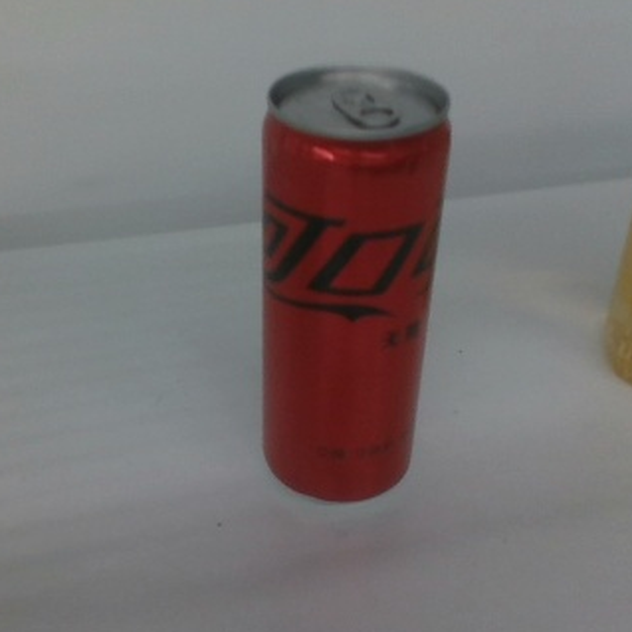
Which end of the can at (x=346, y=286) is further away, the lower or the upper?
The lower end.
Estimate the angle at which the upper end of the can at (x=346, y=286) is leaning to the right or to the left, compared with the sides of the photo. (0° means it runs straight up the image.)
To the right by 3°.
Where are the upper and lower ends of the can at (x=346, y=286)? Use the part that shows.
(x=358, y=68) and (x=334, y=501)
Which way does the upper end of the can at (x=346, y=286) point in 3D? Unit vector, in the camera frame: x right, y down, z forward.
[0.03, -0.83, -0.55]
